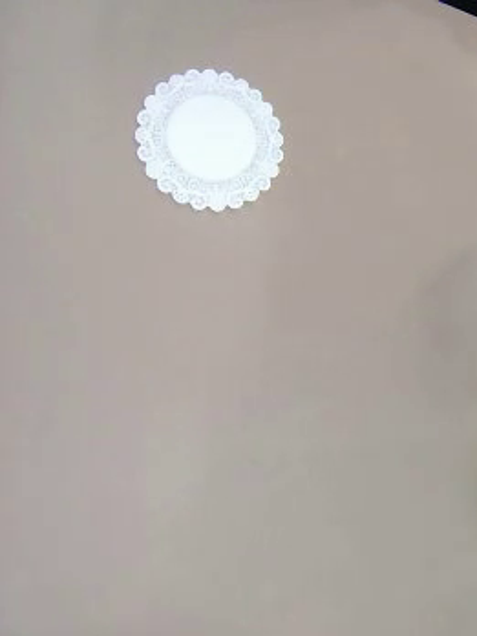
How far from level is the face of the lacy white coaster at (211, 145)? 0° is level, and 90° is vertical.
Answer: 0 degrees
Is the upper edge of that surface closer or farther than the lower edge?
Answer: farther
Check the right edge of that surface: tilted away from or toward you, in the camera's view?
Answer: away from me
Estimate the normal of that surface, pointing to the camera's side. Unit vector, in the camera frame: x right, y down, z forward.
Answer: [0.35, -0.27, -0.90]
